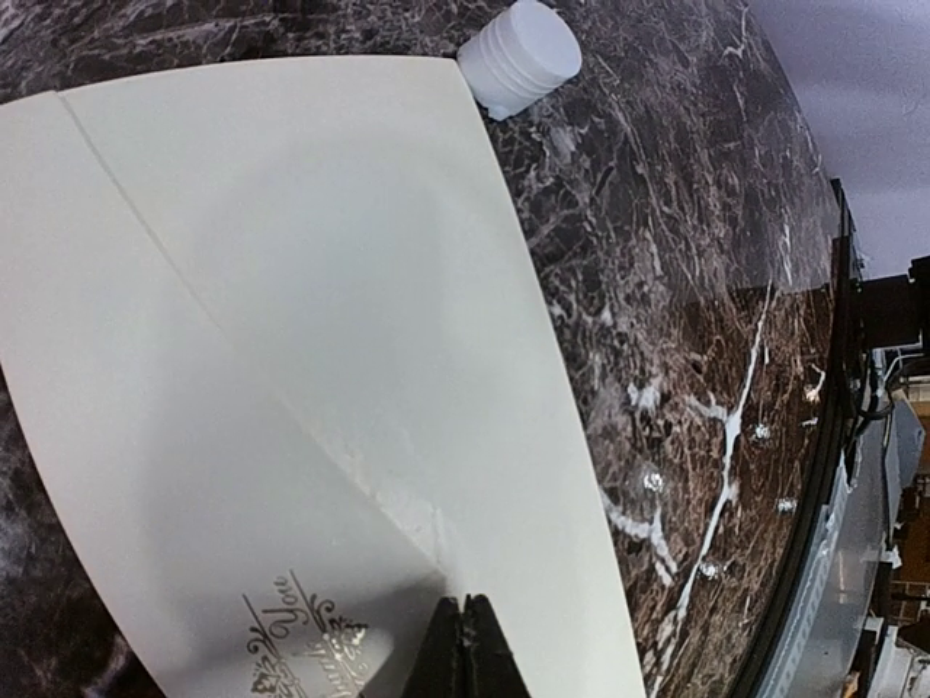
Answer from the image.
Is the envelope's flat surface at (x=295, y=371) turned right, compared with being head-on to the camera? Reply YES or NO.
YES
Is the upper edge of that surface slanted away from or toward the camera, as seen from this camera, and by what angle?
3 deg away
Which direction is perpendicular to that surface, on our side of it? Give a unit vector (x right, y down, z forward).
(0.59, -0.10, -0.80)
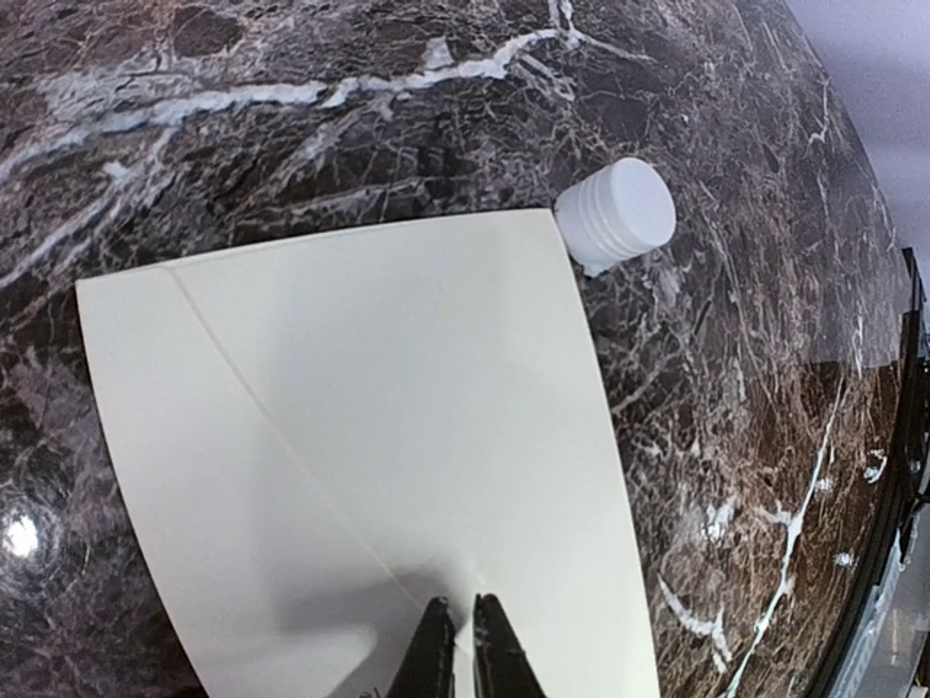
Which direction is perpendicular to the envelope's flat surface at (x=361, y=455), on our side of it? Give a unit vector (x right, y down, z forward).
(0.49, -0.13, -0.86)
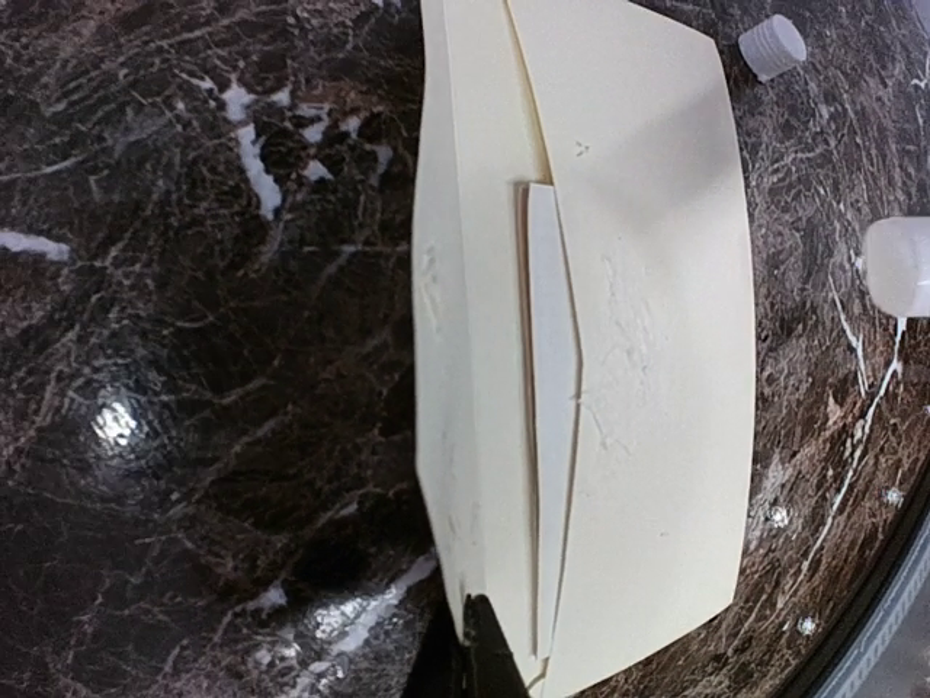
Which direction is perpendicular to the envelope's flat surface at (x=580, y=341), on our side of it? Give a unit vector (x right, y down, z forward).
(0.37, -0.02, -0.93)
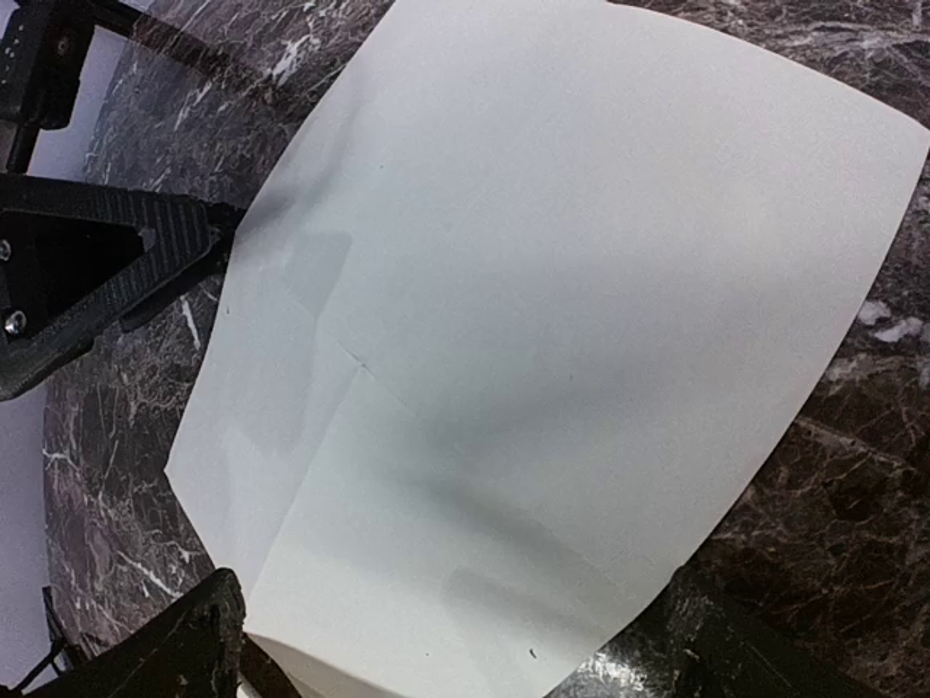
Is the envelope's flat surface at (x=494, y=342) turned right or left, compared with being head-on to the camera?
Left
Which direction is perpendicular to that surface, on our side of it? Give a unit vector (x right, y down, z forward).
(-0.51, -0.11, -0.85)
